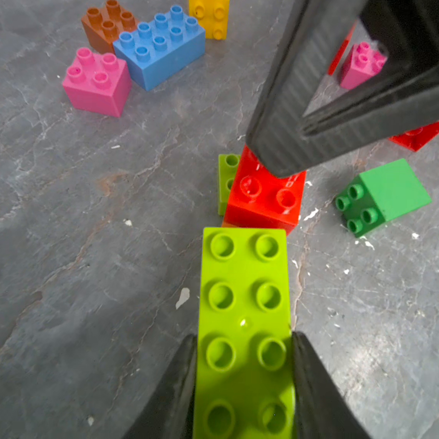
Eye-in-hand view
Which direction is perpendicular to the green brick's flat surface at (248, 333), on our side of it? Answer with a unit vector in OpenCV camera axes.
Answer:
(0.02, -0.34, -0.94)
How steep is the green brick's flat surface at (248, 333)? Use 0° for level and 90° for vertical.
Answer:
3 deg
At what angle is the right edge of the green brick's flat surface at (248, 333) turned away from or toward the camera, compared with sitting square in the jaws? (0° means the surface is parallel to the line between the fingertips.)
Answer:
6 deg away from the camera
